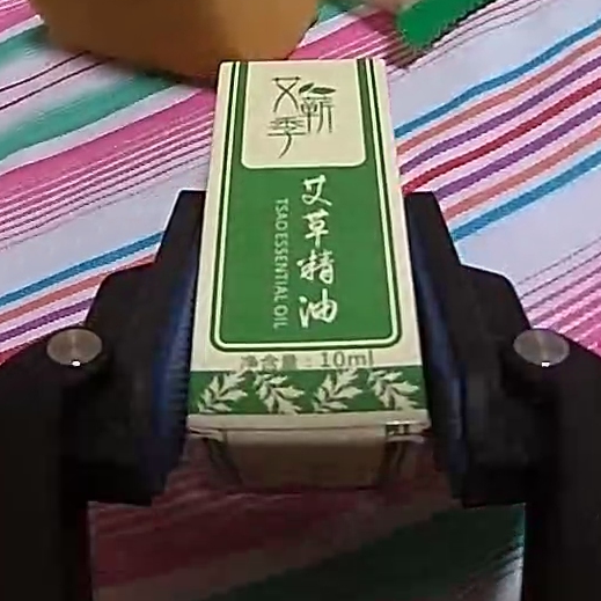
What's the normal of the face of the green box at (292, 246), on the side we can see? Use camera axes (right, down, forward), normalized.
(-0.05, -0.50, -0.86)
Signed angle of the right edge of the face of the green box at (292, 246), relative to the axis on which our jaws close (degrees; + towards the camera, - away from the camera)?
3
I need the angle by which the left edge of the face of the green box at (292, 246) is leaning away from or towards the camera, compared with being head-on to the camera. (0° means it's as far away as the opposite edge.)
4° away.
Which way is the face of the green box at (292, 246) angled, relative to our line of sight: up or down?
Up.
